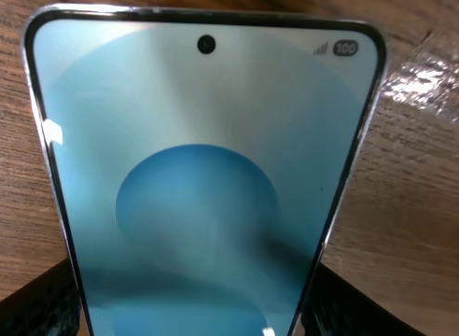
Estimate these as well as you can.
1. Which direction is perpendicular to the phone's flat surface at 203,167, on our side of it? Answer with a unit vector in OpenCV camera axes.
[0.14, 0.44, -0.89]
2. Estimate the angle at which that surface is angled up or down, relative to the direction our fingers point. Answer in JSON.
{"direction": "none", "degrees": 0}
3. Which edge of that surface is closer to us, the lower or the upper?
upper
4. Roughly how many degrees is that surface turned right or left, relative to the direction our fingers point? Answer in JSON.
{"direction": "right", "degrees": 2}
